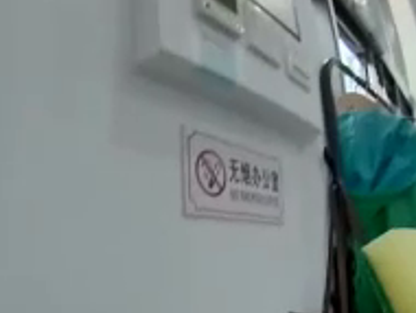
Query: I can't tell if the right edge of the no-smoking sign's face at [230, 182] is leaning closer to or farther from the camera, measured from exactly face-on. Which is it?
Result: Farther.
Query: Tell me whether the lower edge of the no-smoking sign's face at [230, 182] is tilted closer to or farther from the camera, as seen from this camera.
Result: Closer.
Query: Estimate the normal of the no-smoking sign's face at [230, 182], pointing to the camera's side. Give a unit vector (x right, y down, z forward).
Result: (0.76, -0.20, -0.62)
